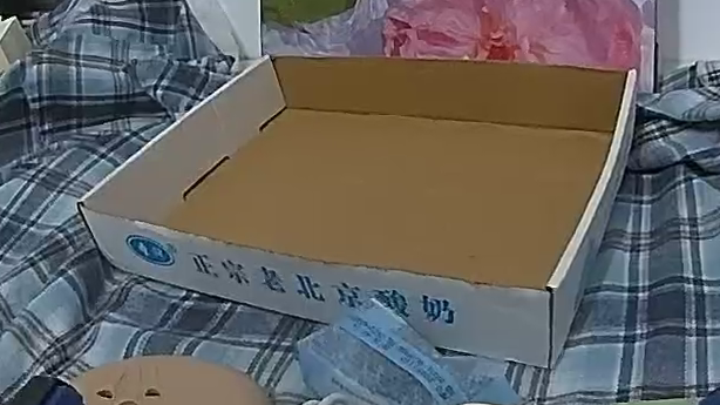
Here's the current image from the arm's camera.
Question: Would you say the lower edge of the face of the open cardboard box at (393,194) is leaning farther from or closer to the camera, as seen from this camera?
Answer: Closer.

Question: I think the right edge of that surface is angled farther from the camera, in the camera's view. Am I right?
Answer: No.

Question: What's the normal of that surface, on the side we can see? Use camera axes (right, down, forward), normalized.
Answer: [-0.19, -0.82, -0.54]

